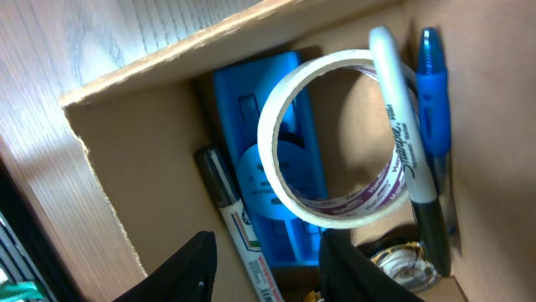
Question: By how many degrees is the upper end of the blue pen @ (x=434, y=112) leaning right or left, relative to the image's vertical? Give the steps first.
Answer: Ends: upper (x=428, y=27); lower (x=439, y=193)
Result: Left by 4°.

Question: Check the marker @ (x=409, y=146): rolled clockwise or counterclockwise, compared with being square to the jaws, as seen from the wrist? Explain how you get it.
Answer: Ends: upper (x=376, y=27); lower (x=444, y=276)
Axis, lower to upper (right, down, forward): [-0.40, -0.86, -0.32]
Fingers: [0.00, -0.42, 0.91]
Result: Counterclockwise.

